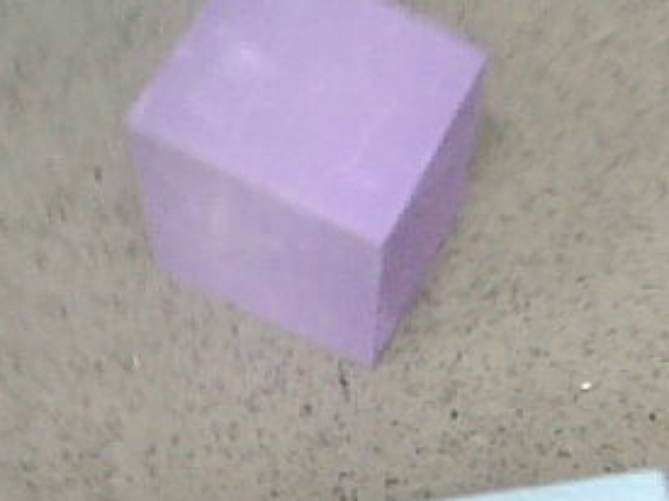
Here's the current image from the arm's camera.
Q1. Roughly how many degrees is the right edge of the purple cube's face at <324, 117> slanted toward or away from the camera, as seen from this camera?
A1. Away by 3°.

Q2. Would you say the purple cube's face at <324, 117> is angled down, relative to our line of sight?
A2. No.

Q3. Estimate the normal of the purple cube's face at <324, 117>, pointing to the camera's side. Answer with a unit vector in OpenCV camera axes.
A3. [0.04, -0.51, -0.86]

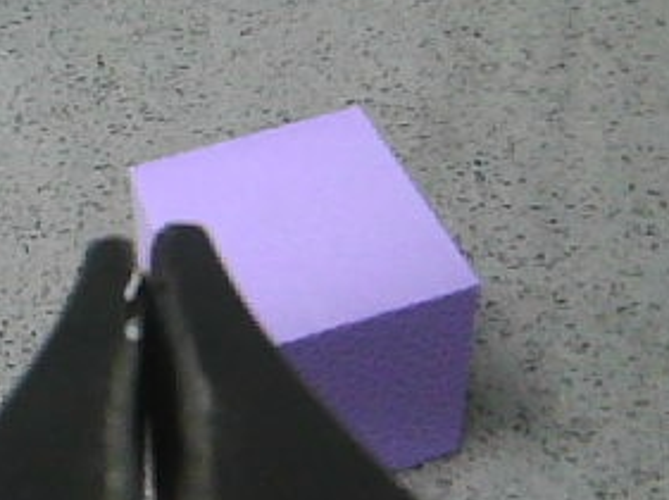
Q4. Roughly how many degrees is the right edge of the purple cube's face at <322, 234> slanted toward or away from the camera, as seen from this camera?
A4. Away by 2°.

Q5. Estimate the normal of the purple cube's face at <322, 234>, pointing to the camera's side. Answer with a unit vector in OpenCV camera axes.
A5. [0.03, -0.65, -0.76]

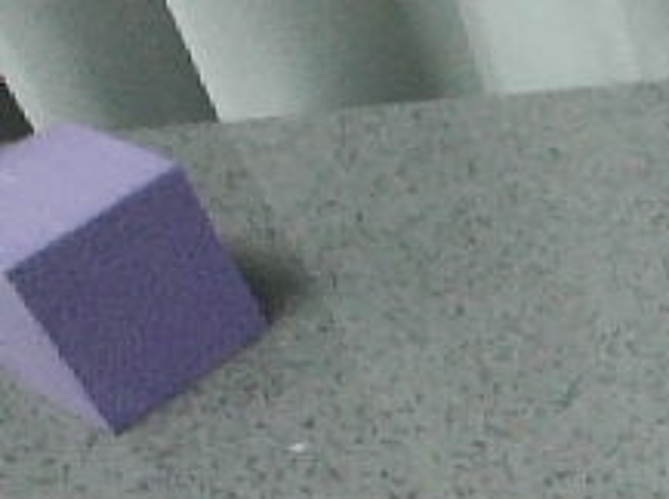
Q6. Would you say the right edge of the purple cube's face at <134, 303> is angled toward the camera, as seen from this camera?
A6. No.

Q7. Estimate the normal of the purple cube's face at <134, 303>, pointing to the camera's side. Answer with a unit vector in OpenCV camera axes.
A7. [0.60, 0.22, -0.77]

